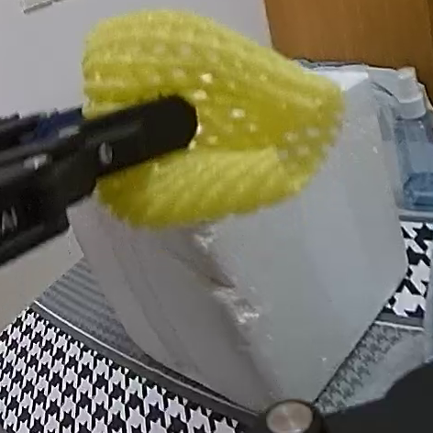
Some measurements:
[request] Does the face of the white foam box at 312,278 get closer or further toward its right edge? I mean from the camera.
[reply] further
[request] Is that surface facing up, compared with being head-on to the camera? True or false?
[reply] false
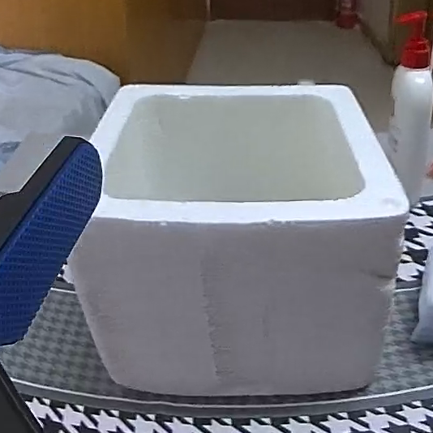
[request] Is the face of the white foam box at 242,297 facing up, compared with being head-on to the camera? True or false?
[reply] false
